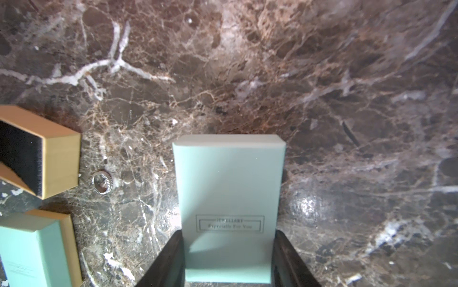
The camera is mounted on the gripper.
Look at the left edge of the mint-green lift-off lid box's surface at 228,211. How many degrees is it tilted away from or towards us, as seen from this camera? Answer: Away from us by 1°.
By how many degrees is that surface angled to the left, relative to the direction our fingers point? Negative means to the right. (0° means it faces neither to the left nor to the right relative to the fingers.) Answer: 1
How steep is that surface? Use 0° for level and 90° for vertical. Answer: 12°.
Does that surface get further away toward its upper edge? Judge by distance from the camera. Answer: No.
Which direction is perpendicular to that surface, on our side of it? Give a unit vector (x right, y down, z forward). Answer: x=0.00, y=0.25, z=-0.97
